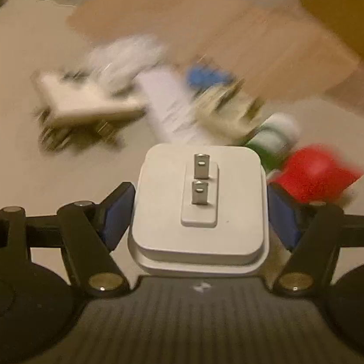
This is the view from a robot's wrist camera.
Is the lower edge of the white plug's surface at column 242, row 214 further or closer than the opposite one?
Closer
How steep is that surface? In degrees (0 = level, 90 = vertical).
3 deg
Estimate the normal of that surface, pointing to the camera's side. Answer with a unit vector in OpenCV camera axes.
(-0.05, -0.51, -0.86)
